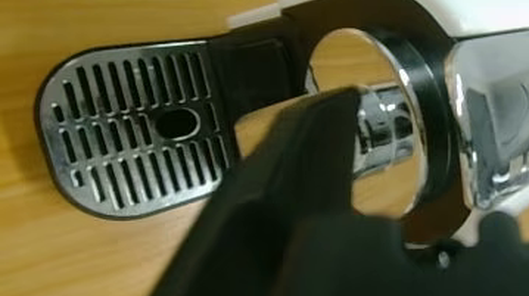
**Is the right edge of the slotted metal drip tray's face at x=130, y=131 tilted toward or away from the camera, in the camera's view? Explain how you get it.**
Normal (right, down, forward): (0.41, 0.09, -0.91)
Result: away

